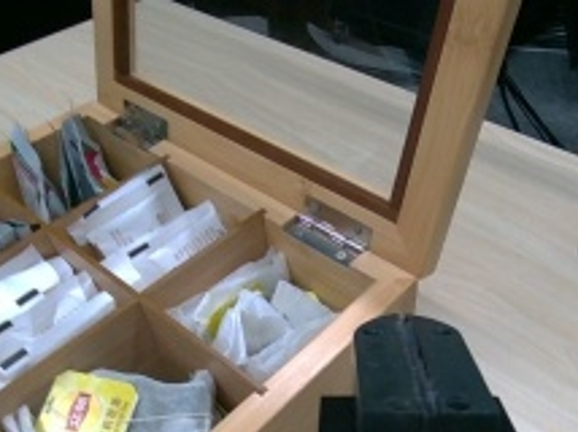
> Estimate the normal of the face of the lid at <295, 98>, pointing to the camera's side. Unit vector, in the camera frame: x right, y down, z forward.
x=-0.67, y=0.20, z=-0.71
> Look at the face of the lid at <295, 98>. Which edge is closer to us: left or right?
Right
